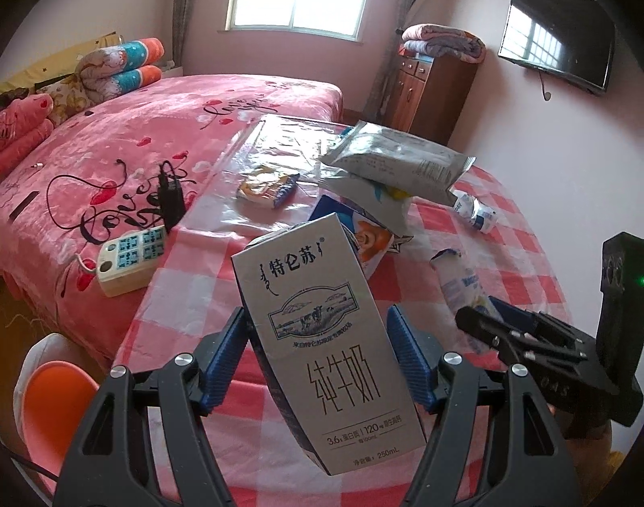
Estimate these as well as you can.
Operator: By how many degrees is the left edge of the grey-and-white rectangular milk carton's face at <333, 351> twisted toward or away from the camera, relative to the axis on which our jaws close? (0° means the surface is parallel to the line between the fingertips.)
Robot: Away from the camera by 3 deg
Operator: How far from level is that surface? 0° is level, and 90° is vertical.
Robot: 33 deg
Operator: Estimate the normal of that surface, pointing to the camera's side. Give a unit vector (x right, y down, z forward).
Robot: [-0.03, -0.16, -0.99]
